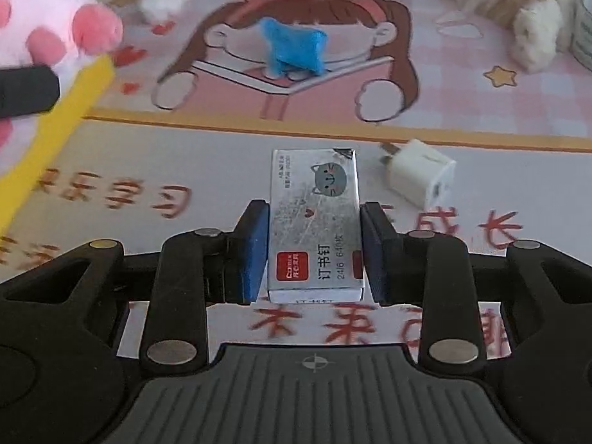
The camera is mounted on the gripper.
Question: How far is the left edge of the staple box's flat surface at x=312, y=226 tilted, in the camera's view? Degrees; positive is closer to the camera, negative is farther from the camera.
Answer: -2

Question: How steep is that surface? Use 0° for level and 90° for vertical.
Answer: 8°

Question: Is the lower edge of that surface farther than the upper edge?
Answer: No

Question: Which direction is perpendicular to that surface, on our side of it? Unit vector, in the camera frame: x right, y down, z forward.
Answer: (-0.06, -0.46, -0.88)

